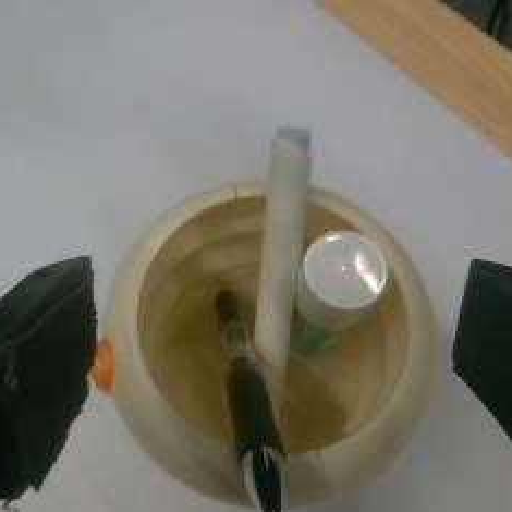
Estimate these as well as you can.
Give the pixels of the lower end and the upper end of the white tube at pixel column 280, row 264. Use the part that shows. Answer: column 265, row 402 and column 295, row 126
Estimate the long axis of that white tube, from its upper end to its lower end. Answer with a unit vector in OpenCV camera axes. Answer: (-0.07, 0.91, 0.41)
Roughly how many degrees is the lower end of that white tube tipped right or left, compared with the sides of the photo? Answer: Left by 6°.
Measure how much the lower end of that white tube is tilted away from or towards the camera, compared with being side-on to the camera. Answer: Away by 27°.
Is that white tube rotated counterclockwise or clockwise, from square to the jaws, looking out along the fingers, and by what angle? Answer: Clockwise by 2°.
